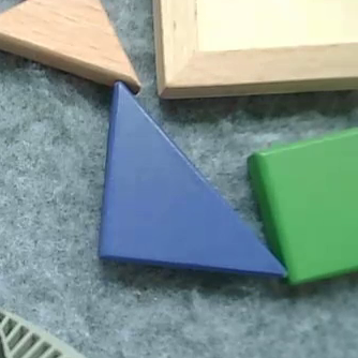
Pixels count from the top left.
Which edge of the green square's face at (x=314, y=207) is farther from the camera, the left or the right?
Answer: The right edge
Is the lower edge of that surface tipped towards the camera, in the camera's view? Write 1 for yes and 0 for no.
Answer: 1
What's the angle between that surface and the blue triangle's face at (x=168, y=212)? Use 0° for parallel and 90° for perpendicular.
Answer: 4°
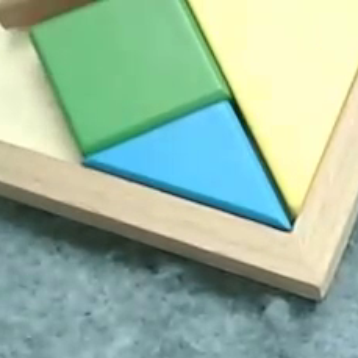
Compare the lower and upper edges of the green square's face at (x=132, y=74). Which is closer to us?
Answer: The lower edge
